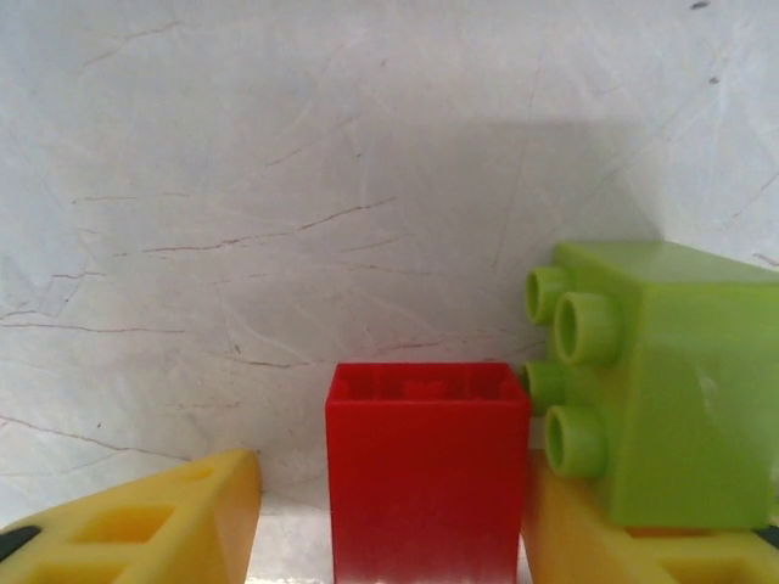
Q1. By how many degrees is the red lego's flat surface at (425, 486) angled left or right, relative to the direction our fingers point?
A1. left by 1°

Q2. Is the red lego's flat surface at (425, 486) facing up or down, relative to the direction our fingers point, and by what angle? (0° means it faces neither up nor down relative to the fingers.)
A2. up by 13°

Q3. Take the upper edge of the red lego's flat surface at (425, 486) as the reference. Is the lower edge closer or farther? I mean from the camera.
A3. farther

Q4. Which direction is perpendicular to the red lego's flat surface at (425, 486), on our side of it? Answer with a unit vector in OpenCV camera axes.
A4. (-0.01, 0.22, -0.98)

